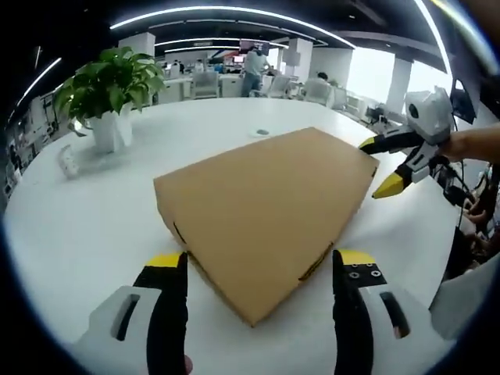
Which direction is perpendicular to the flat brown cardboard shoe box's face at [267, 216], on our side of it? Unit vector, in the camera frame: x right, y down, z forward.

[0.07, -0.74, -0.67]

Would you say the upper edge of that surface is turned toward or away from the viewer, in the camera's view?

away

